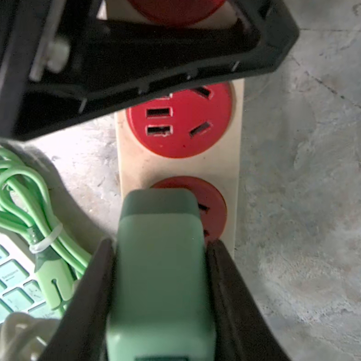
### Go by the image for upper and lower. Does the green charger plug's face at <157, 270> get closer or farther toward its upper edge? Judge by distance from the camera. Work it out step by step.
Normal (right, down, forward): (0.03, -0.70, -0.71)
Result: farther

